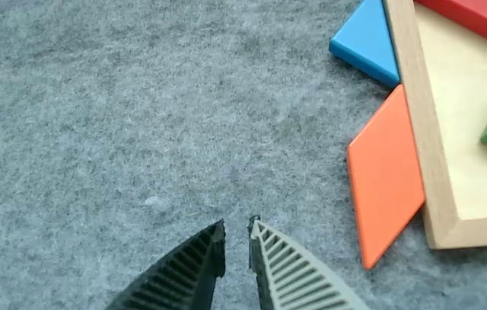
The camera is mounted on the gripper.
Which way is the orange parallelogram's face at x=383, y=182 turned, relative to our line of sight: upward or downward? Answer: upward
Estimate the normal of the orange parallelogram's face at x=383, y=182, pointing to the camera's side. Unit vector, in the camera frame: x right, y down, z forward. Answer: [-0.17, -0.28, -0.95]
